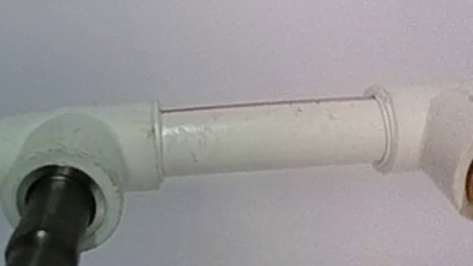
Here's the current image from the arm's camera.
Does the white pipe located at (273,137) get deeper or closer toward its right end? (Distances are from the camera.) Deeper
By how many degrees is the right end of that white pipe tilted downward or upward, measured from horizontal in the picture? Upward by 5°
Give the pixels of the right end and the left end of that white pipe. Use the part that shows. (386,128) and (161,147)
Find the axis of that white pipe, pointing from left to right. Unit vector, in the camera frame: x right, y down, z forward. (0.97, -0.09, 0.23)
